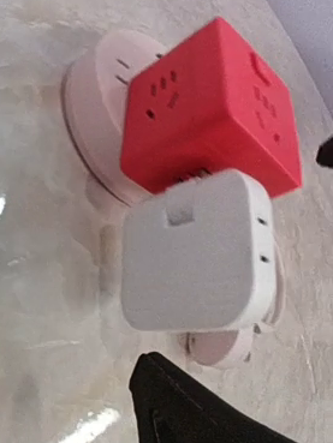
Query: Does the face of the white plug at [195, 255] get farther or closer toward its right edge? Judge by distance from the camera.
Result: Closer.
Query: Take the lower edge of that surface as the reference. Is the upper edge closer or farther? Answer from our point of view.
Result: Farther.
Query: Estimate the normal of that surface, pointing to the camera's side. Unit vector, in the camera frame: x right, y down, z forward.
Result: [-0.60, -0.19, -0.78]
